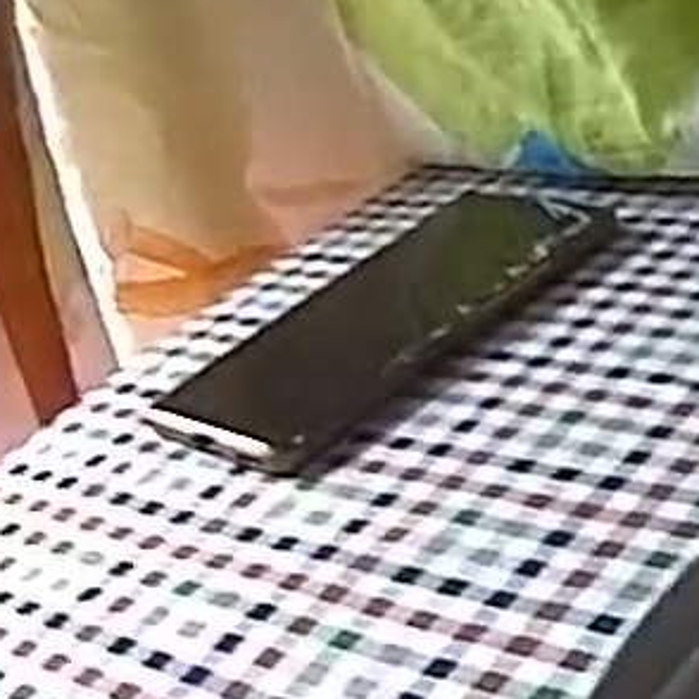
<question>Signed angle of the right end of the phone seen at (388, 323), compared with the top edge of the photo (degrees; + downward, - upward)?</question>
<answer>-33</answer>
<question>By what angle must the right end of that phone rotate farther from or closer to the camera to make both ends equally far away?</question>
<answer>turn it 31° closer to the camera</answer>
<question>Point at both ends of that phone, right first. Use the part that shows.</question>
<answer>(605, 185) and (177, 468)</answer>
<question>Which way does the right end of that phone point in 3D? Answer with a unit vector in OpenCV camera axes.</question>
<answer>x=0.74, y=-0.47, z=0.47</answer>
